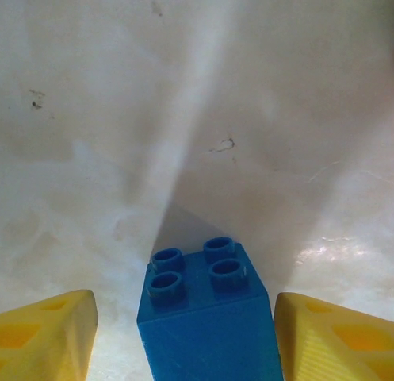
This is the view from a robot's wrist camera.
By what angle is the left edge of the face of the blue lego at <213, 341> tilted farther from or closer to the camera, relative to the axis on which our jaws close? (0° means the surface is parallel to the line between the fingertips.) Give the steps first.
Normal (right, down, forward): x=0.06, y=0.15, z=-0.99
Line between the fingertips: x=1.00, y=0.01, z=0.04
Result: Closer to the camera by 1 degree
